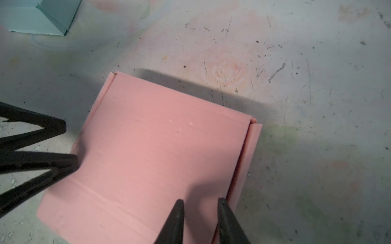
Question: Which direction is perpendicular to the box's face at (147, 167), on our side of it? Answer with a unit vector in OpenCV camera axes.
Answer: (-0.18, -0.33, -0.93)

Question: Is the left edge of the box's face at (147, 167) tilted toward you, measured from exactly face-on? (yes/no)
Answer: No.

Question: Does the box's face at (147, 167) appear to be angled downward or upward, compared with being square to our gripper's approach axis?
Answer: Up.

